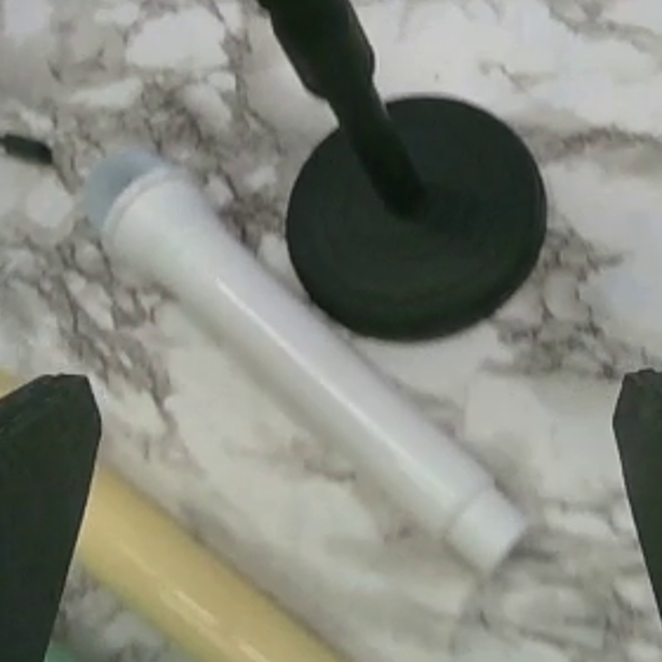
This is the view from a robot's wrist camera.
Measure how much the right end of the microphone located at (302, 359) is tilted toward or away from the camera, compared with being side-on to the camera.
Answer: Toward by 24 degrees
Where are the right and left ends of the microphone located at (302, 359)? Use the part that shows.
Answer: (510, 551) and (94, 166)
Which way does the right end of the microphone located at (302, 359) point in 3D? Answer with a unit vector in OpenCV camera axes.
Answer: [0.69, 0.62, -0.38]
